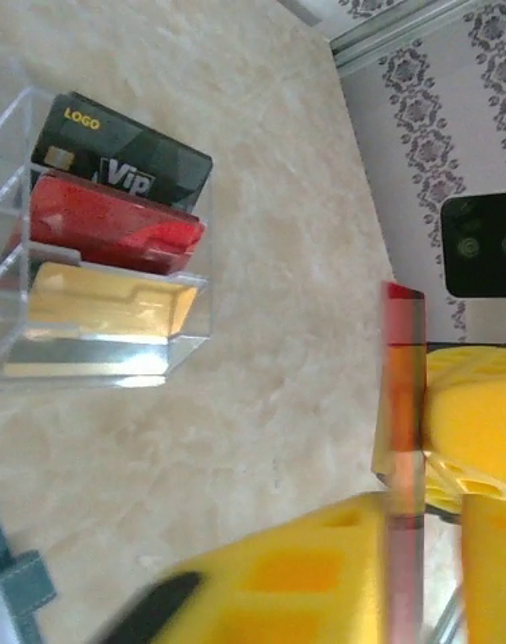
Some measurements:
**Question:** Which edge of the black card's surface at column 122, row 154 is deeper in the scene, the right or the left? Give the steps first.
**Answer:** Normal (right, down, forward): (0.65, 0.44, -0.62)
Result: Right

